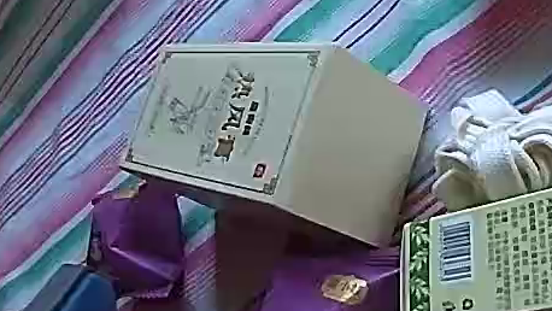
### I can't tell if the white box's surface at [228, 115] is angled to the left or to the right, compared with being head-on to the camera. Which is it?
Left.

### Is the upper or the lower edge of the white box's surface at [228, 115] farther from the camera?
Upper.

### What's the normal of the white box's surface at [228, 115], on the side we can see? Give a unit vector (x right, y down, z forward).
(-0.70, -0.32, -0.64)

